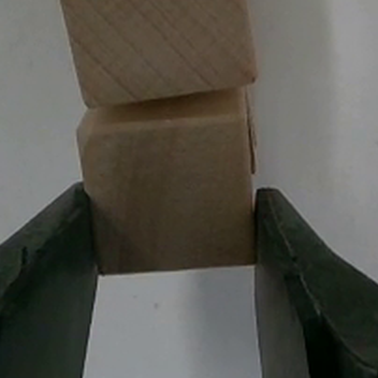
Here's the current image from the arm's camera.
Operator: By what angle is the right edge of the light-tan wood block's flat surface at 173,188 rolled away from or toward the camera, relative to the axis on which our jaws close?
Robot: Toward the camera by 3°
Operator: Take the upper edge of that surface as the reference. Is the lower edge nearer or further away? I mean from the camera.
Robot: Further away
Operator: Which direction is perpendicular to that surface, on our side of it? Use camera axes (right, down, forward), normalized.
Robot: [-0.08, 0.49, -0.87]
